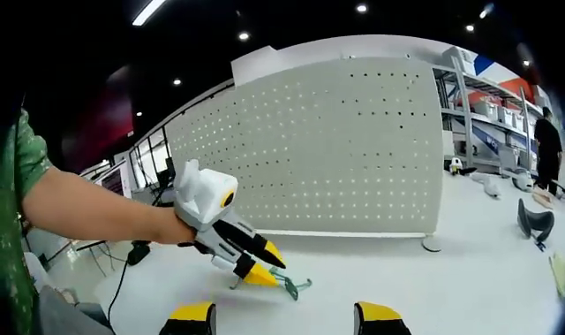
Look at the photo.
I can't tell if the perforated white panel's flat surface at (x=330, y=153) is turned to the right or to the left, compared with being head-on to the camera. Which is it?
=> to the left
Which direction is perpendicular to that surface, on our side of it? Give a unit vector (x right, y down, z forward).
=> (-0.38, 0.21, -0.90)
